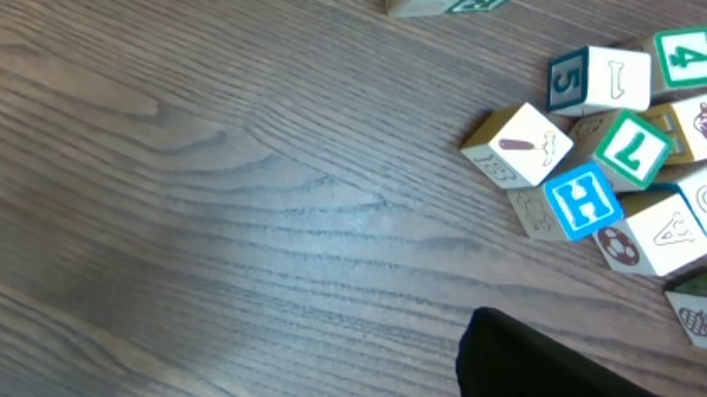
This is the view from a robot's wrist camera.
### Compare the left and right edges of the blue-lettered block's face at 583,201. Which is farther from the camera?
The right edge

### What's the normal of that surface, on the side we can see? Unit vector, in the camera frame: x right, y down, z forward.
x=0.29, y=-0.01, z=-0.96

